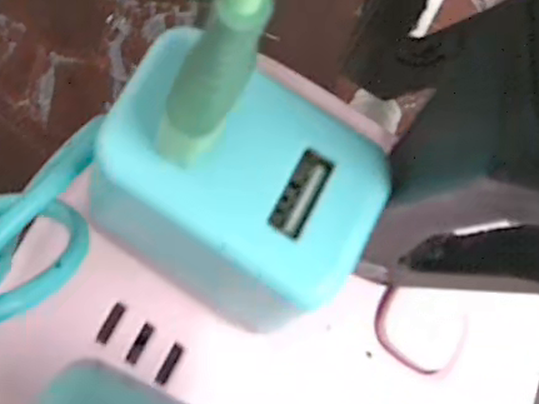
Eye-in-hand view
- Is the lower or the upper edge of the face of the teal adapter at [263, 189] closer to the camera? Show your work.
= Normal (right, down, forward): x=0.19, y=-0.13, z=-0.97
Result: the lower edge
